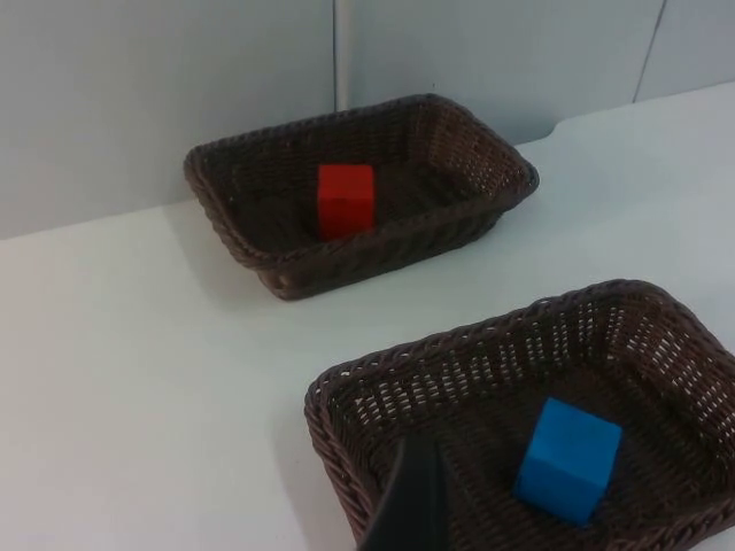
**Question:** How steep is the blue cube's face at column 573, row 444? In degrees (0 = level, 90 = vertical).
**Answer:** 4 degrees.

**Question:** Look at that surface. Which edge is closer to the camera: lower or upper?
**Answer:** The lower edge.

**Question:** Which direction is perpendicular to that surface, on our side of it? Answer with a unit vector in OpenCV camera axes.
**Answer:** (0.06, -0.72, -0.70)

